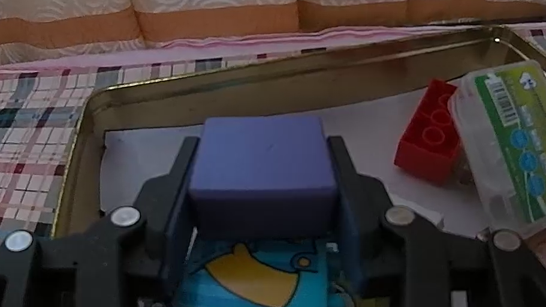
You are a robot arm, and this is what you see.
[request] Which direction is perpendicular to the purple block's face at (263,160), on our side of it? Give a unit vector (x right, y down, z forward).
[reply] (0.00, -0.77, -0.64)
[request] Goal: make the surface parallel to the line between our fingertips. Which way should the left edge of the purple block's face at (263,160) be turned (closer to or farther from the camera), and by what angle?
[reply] turn it closer to the camera by 2°
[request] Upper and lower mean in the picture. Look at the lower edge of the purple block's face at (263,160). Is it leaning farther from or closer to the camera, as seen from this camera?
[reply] closer
